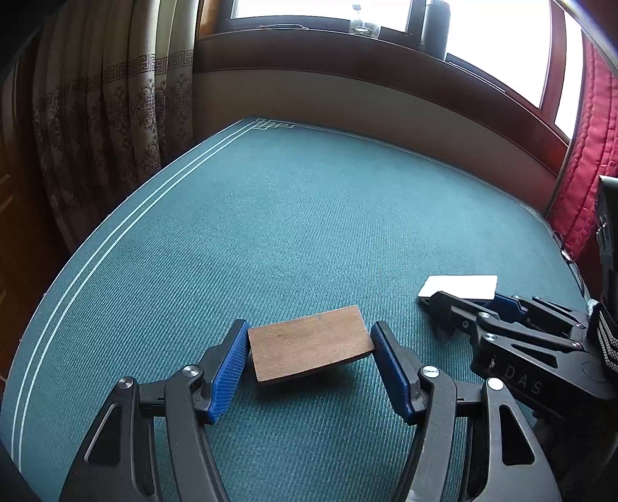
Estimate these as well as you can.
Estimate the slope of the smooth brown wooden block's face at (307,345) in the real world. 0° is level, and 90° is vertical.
4 degrees
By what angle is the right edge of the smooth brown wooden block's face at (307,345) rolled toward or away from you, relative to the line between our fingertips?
4 degrees away
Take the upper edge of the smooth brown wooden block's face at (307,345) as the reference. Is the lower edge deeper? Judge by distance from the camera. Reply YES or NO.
NO
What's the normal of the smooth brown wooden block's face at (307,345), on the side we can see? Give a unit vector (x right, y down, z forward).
[0.07, -0.68, -0.73]
